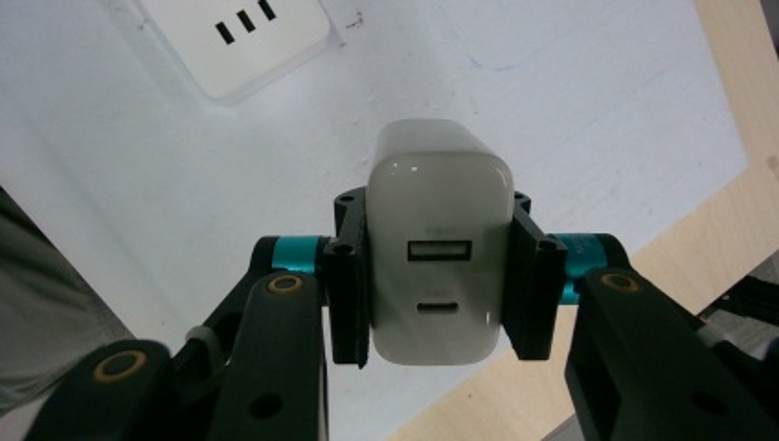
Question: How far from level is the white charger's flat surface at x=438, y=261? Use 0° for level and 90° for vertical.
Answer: 15°

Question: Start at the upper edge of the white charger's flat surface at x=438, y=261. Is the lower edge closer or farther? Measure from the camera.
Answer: Farther

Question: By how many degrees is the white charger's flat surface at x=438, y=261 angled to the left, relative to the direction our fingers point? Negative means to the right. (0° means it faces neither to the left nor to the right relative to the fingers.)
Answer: 0

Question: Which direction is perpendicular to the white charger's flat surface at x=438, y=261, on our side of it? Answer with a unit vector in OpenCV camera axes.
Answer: [0.01, 0.29, -0.96]

